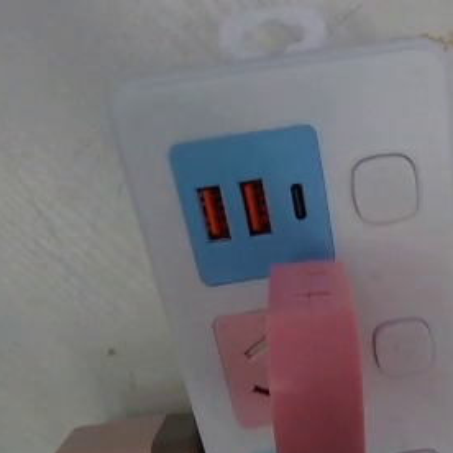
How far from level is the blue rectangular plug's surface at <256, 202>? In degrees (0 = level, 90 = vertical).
6°
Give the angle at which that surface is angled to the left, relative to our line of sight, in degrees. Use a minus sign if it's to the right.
4
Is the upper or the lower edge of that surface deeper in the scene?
the lower edge
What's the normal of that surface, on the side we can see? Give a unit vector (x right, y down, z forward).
x=-0.11, y=0.22, z=-0.97
